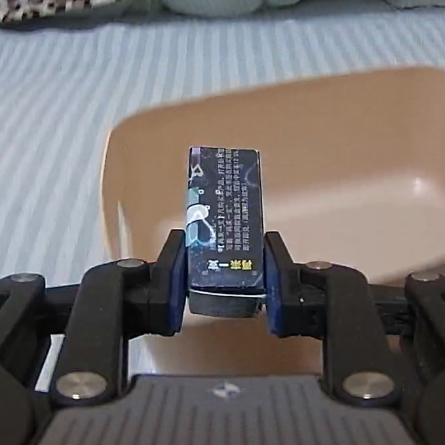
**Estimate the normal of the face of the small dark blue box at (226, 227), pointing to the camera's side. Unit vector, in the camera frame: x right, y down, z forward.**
x=0.03, y=-0.48, z=-0.87

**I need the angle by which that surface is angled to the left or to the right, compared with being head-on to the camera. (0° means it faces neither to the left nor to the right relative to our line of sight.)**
2 degrees right

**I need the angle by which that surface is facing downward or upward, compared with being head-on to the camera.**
28 degrees up

